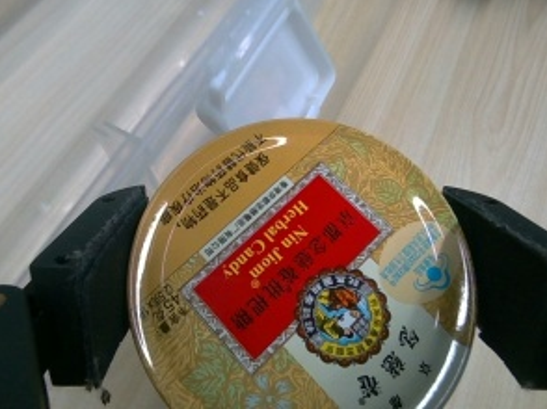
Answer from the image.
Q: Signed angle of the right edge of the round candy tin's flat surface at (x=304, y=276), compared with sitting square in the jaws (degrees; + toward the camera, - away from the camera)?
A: 0
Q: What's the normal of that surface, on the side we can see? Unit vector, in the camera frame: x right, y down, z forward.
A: x=0.05, y=-0.25, z=-0.97
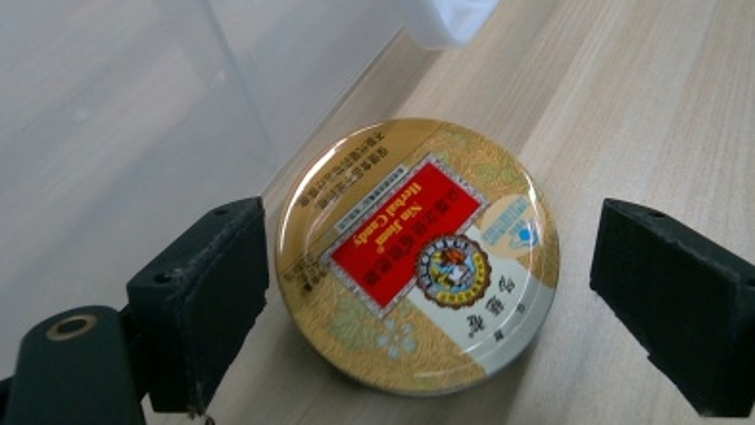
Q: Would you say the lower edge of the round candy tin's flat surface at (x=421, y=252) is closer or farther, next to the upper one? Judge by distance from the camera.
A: closer
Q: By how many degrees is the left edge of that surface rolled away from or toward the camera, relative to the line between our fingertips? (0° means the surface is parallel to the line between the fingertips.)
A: 1 degree toward the camera
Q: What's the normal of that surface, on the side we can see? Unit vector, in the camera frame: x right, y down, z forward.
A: x=-0.03, y=-0.37, z=-0.93
